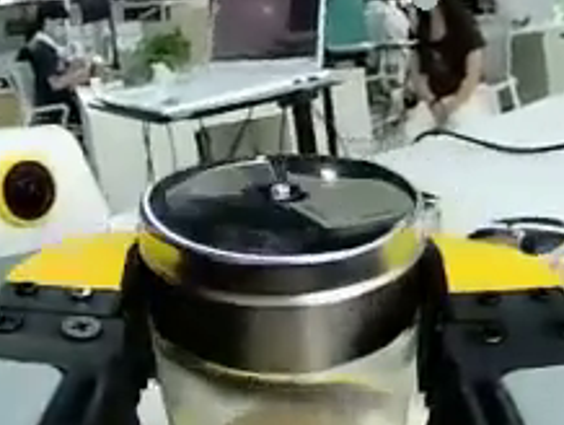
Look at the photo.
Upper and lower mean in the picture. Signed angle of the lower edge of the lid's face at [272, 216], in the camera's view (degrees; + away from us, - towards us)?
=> -59
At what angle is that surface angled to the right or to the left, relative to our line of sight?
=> 3 degrees left
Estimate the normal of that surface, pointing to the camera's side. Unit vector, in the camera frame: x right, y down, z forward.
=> (-0.02, -0.86, -0.51)
